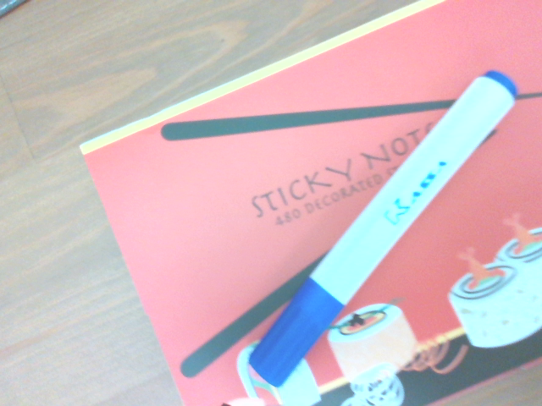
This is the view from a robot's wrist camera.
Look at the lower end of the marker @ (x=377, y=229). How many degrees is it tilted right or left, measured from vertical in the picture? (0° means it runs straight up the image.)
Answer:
left by 40°
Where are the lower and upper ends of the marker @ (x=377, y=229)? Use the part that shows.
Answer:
(x=258, y=373) and (x=506, y=76)
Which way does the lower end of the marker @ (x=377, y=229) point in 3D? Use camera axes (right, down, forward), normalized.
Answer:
(-0.65, 0.76, -0.04)
